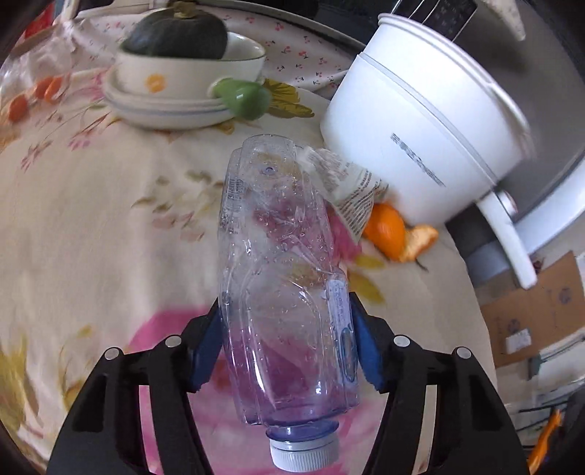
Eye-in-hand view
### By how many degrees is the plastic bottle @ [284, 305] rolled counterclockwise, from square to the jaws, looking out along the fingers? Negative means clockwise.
11

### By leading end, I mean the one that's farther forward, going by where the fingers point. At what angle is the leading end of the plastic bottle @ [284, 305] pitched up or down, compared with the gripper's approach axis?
Up by 50 degrees

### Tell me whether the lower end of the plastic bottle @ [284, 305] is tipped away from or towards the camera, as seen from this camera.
Towards

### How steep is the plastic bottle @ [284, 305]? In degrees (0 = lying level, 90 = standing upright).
2 degrees

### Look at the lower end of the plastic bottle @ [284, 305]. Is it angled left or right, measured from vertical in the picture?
Right

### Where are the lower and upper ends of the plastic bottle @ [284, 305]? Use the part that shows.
[312, 470] and [261, 135]

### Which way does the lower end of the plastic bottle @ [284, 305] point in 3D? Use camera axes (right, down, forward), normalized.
[0.16, 0.89, -0.43]

